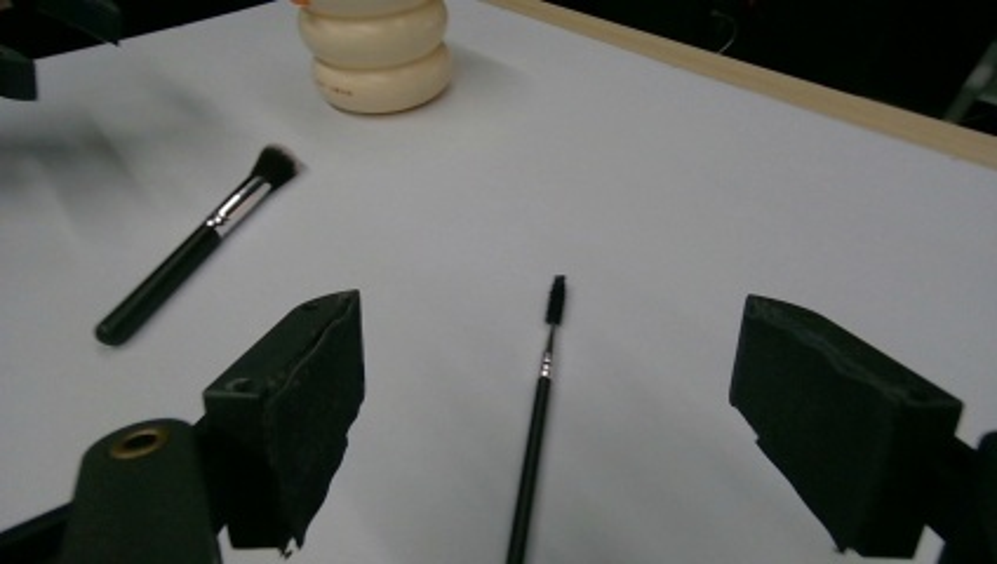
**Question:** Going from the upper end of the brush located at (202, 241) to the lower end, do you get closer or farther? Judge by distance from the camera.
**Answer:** Closer

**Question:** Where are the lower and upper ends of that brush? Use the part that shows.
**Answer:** (104, 342) and (289, 152)

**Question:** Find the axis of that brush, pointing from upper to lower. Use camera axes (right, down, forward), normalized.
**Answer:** x=-0.26, y=0.71, z=-0.66

